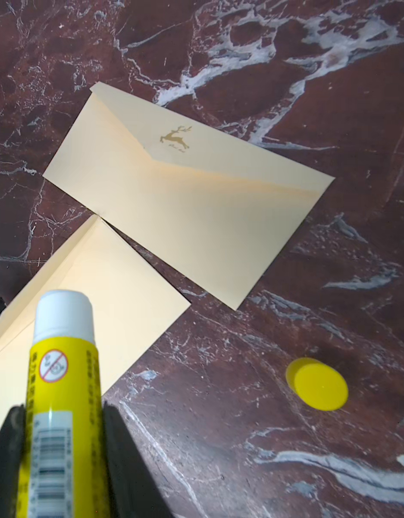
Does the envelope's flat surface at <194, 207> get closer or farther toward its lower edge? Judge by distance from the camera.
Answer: closer
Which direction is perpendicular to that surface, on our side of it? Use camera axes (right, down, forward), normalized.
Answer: (-0.04, -0.15, -0.99)
